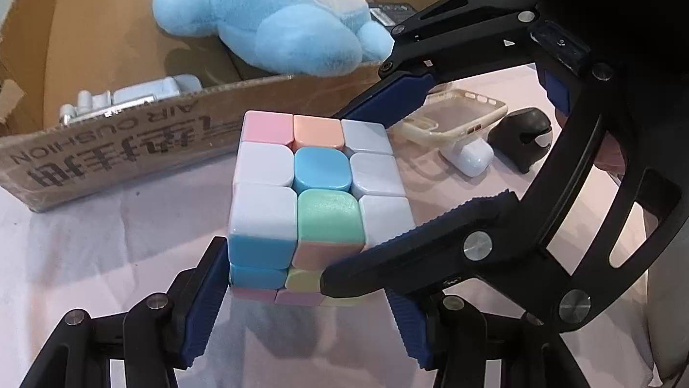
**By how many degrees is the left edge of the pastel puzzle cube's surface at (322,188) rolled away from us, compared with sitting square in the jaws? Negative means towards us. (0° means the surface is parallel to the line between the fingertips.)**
-7

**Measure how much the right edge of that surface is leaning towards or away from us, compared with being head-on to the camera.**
14 degrees away from us

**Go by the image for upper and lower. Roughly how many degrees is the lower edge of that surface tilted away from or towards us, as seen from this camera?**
36 degrees towards us

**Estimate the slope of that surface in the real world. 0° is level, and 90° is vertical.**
4 degrees

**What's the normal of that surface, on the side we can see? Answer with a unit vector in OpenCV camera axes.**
(0.25, -0.56, -0.79)

